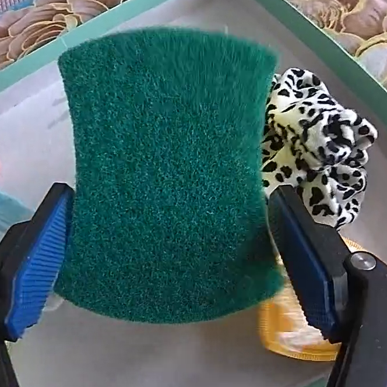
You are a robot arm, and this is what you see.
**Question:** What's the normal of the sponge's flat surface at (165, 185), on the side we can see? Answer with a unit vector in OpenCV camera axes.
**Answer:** (0.05, 0.01, -1.00)

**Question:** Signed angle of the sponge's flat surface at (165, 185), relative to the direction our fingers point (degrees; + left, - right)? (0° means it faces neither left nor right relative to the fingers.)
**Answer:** 1

